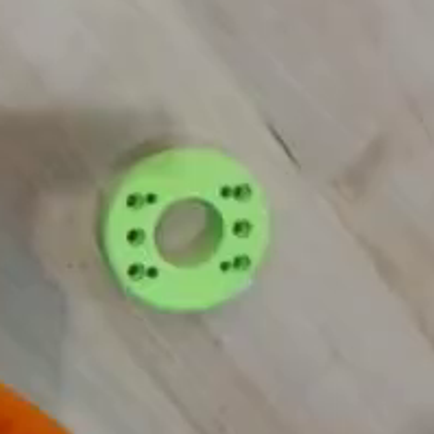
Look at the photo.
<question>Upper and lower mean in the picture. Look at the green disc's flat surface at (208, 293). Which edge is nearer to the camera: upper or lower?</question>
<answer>Upper</answer>
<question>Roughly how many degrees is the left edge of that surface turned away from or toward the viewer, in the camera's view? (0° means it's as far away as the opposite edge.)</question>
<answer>19° toward</answer>
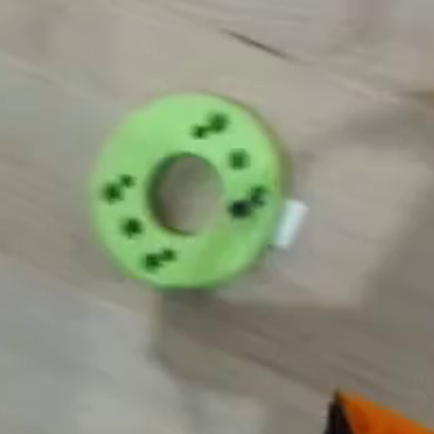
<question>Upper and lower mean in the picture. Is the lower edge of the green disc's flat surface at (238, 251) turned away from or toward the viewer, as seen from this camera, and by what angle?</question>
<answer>3° away</answer>
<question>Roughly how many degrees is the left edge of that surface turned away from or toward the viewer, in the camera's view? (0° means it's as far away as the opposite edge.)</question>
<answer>7° away</answer>
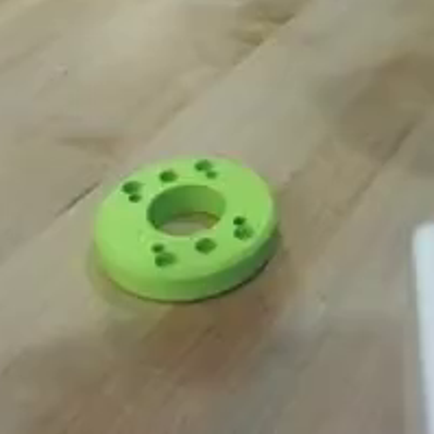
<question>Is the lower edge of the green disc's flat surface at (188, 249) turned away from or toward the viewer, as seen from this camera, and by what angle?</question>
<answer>45° toward</answer>
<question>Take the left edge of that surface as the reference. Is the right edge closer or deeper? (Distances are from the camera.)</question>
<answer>Closer</answer>
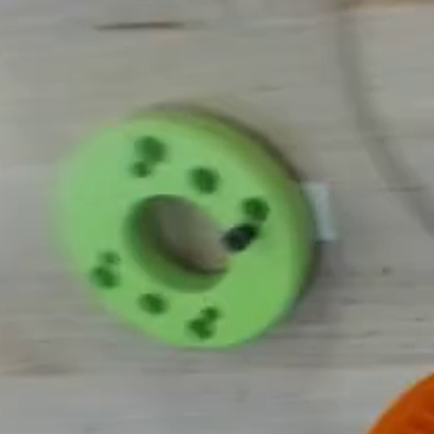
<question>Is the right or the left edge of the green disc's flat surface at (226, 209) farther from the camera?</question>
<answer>Left</answer>
